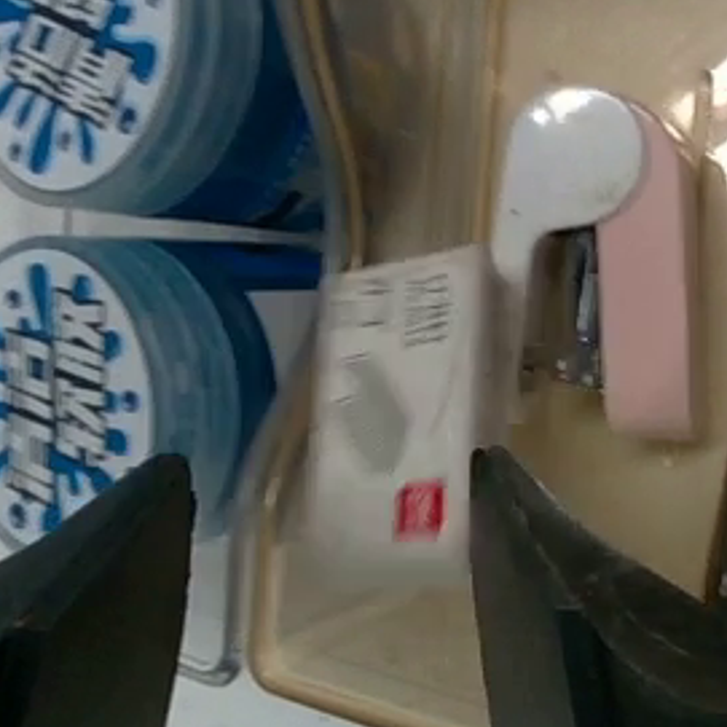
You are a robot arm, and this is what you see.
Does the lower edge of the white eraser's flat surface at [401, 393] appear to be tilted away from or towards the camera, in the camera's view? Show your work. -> Normal (right, down, forward): [-0.45, -0.17, -0.88]
Result: towards the camera
